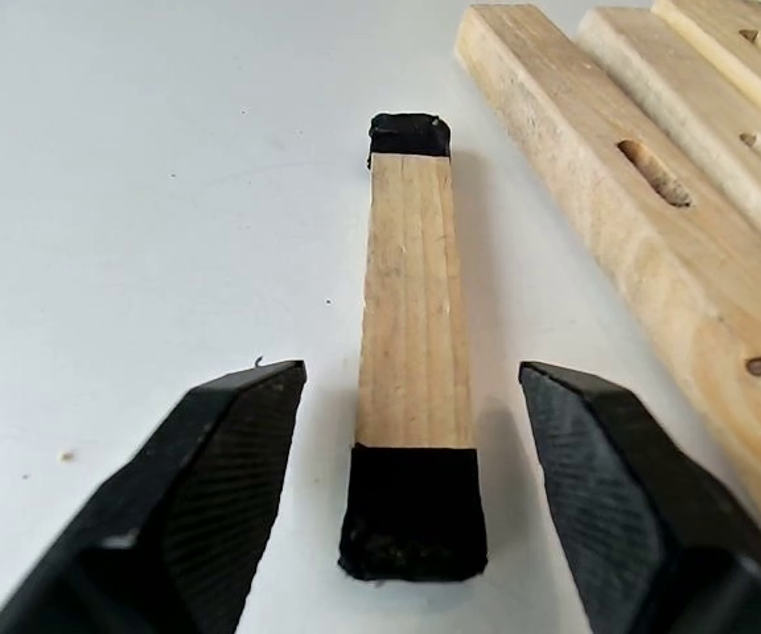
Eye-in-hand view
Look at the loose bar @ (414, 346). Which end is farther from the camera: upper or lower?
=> The upper end.
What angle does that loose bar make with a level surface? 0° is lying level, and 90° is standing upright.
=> 1 degree.
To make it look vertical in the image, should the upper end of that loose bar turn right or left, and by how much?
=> Turn it 1 degree right.
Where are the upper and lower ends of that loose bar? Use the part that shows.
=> (409, 113) and (419, 580)
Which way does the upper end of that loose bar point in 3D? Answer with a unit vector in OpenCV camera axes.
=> [0.03, -0.83, 0.55]
